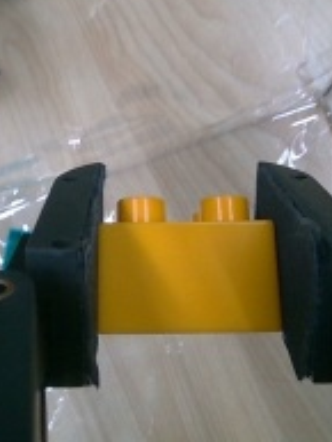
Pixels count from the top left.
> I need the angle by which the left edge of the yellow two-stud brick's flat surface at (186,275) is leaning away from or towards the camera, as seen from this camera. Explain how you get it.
Normal (right, down, forward): [0.02, -0.05, -1.00]
Result: 3° towards.
